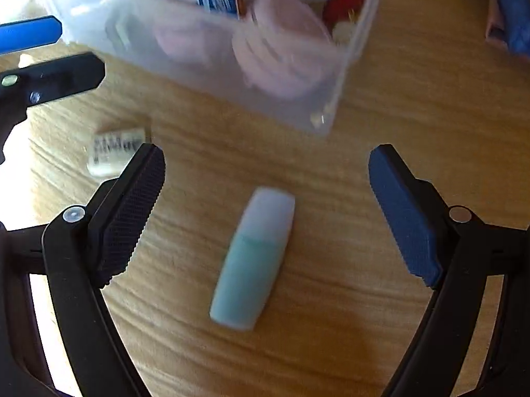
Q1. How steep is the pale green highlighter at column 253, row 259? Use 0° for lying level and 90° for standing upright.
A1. 1 degree

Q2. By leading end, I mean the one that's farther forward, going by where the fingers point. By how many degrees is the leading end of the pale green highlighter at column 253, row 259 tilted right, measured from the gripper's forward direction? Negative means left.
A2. 21

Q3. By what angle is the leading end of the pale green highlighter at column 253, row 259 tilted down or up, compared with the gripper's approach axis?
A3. 34 degrees up

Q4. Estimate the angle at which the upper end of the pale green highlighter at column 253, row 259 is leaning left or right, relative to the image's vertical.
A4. 20 degrees right

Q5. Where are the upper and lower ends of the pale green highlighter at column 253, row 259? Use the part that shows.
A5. column 277, row 189 and column 228, row 327

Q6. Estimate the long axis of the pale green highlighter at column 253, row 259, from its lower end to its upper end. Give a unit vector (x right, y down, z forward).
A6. [0.30, -0.91, 0.28]

